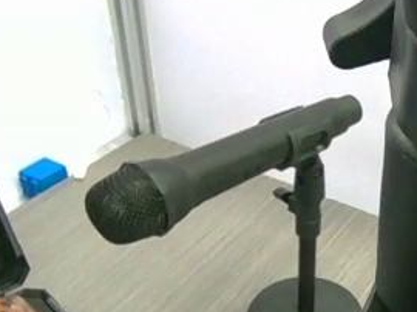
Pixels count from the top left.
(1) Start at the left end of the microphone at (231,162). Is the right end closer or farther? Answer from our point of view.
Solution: Farther.
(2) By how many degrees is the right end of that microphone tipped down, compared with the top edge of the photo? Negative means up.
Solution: -24
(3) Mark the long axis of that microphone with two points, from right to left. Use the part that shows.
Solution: (360,105) and (92,224)
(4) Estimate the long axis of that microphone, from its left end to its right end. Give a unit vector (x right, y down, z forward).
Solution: x=0.74, y=-0.33, z=0.59
